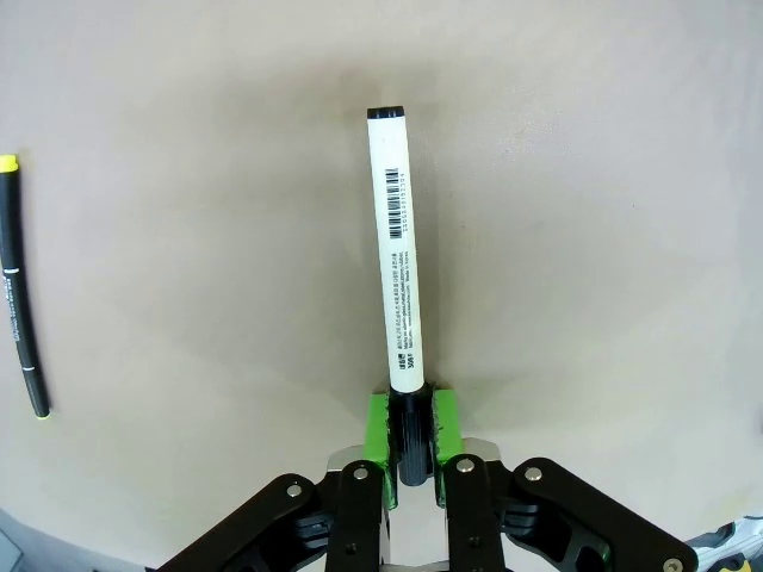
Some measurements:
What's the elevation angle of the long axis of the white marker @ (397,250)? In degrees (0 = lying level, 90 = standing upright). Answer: 2°
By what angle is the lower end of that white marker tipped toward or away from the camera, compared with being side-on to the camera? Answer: away by 22°
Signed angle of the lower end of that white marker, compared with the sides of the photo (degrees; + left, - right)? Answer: -4
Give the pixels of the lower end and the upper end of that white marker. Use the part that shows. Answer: (407,392) and (385,107)
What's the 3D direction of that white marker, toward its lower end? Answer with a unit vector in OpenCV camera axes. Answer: [0.08, 0.91, 0.40]
